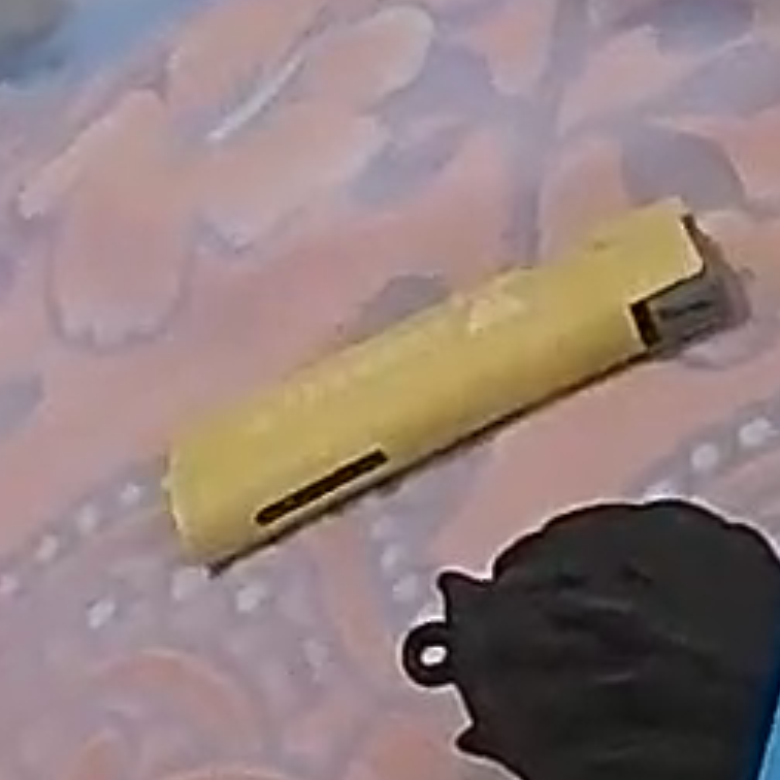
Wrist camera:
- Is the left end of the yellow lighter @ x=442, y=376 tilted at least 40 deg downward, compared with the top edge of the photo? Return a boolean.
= False
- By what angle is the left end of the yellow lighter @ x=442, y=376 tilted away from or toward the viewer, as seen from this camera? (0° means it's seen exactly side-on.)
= 4 deg away from the viewer.
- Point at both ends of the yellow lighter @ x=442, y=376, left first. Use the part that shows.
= x=167, y=519 and x=723, y=245
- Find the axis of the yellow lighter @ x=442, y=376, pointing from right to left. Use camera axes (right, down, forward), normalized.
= (-0.90, 0.42, 0.10)
